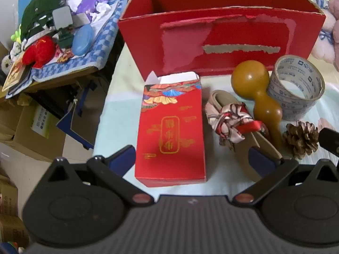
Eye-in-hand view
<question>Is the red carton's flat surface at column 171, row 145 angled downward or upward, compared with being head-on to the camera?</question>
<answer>upward</answer>
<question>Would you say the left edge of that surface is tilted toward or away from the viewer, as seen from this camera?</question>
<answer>away from the viewer</answer>
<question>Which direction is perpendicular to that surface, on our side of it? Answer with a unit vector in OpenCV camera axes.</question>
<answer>(-0.21, -0.47, -0.86)</answer>
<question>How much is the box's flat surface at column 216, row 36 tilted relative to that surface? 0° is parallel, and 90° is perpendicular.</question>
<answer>84°</answer>
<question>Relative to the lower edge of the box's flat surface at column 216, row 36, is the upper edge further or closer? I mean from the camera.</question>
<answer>closer</answer>
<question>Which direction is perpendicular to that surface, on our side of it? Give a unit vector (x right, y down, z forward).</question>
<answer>(-0.05, 0.92, -0.39)</answer>
